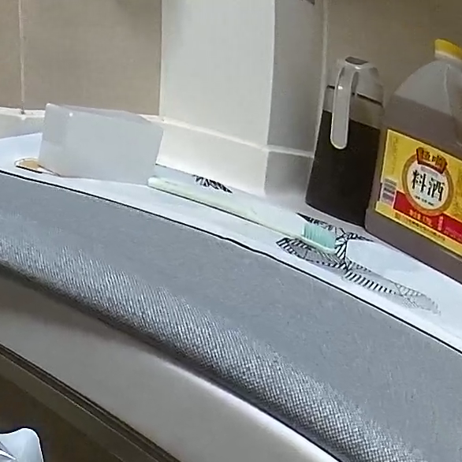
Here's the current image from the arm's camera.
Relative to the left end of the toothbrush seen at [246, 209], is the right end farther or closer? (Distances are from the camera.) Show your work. Ends: right [341, 245]; left [148, 181]
Axis, left to right (right, down, forward): (0.85, 0.25, -0.47)
Result: Closer.
